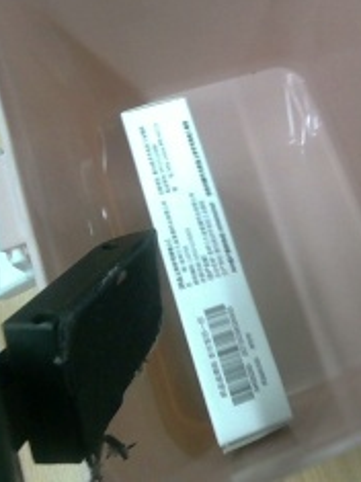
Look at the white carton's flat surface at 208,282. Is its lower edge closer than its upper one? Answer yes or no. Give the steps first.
Normal (right, down, forward): (-0.15, -0.25, -0.96)
Result: yes

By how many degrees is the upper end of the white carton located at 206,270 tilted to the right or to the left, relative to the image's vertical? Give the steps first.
Ends: upper 150,104; lower 262,437
Result: left by 18°

